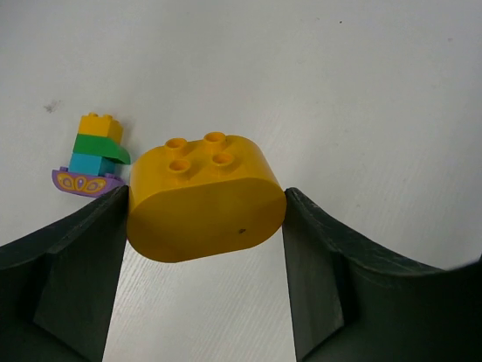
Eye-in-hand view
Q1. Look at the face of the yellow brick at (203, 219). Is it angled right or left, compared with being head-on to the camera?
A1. Right

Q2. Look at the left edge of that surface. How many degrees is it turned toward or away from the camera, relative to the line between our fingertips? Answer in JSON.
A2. {"direction": "toward", "degrees": 10}

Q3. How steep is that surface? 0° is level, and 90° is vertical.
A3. 52 degrees

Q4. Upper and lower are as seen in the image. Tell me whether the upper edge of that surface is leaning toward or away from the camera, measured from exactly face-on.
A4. Toward

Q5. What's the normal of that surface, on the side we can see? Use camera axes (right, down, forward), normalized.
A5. [0.23, 0.63, -0.74]

